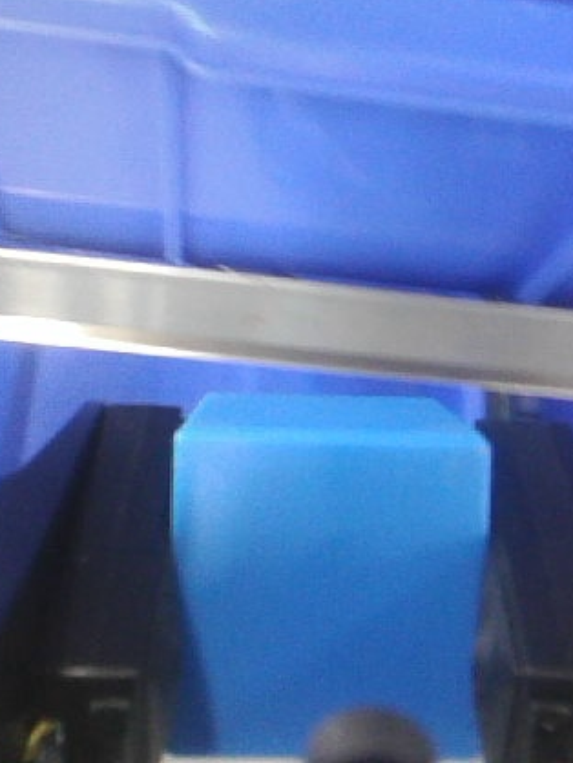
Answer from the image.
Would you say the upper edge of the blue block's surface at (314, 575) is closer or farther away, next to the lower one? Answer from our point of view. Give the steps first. Normal (right, down, forward): [0.05, 0.19, -0.98]
Result: Closer.
